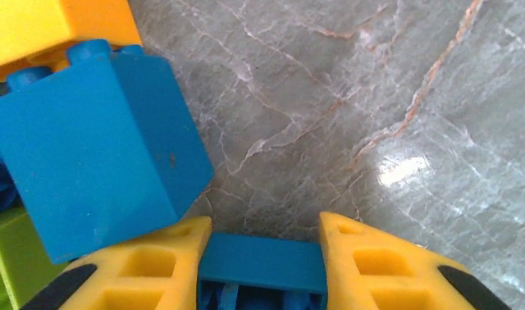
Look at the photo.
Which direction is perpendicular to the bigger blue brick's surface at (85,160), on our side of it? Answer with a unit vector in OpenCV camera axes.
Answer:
(-0.09, 0.24, -0.97)
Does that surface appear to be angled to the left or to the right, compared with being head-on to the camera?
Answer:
to the left
